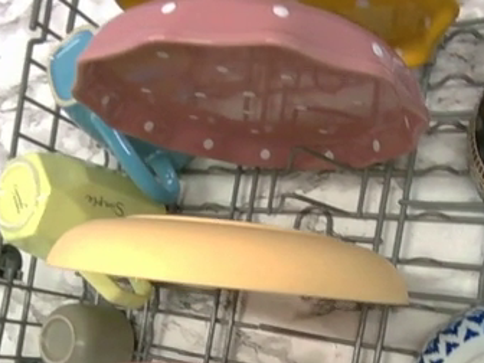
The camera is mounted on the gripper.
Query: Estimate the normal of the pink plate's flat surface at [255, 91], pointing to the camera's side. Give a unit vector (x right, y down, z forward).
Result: x=-0.13, y=0.97, z=-0.18
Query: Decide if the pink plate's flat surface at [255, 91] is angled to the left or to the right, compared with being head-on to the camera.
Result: left
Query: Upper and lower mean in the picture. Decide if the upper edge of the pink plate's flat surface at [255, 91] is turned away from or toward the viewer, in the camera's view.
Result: toward
